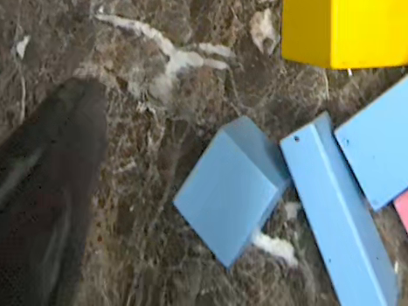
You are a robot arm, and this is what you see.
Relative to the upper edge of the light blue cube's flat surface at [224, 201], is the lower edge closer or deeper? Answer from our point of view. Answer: deeper
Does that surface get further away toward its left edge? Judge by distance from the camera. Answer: yes
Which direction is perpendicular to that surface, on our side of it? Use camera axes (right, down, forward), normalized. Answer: (-0.38, 0.21, -0.90)
